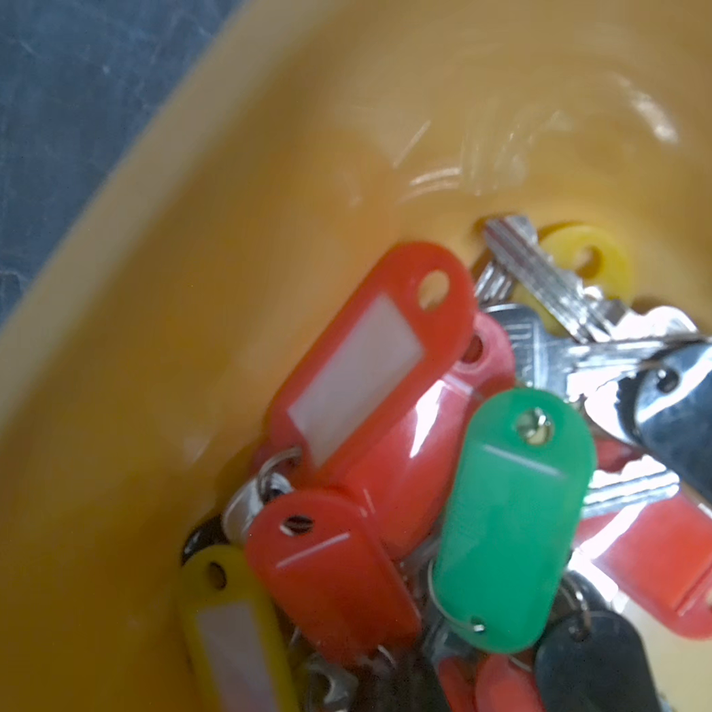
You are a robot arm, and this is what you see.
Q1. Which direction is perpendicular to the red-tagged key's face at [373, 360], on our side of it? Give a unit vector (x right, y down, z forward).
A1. x=-0.39, y=0.01, z=-0.92

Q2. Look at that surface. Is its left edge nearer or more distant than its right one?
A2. more distant

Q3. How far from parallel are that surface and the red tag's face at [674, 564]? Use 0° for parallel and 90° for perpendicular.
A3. 13 deg

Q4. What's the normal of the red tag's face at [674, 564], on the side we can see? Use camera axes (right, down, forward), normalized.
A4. x=-0.17, y=0.00, z=-0.98

